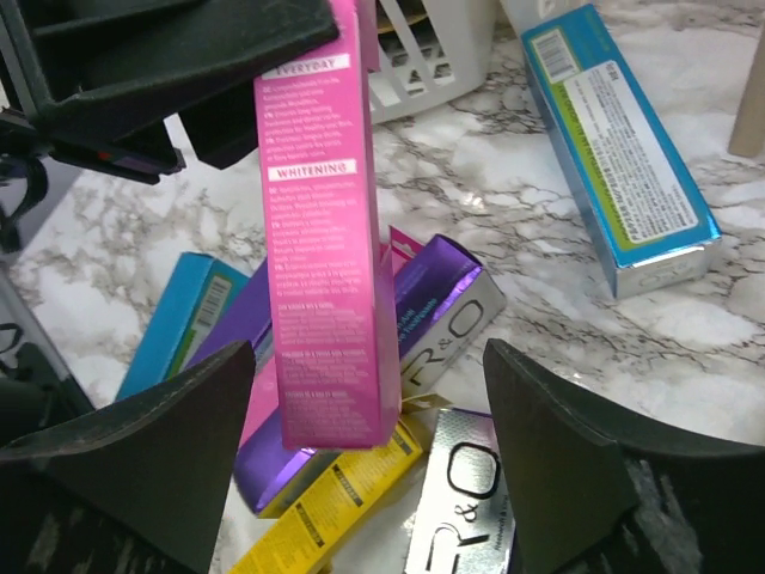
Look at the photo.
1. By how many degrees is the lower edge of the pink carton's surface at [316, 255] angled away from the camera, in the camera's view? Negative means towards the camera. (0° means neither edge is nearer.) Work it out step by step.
Normal (right, down, forward): (-0.15, 0.06, -0.99)
Result: 0
